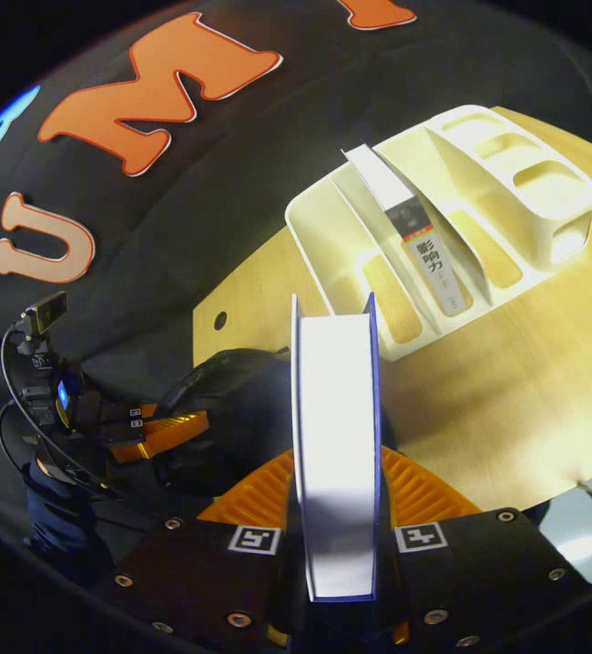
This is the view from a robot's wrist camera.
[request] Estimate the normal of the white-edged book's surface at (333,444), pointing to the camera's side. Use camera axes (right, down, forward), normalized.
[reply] (-0.18, -0.27, -0.95)
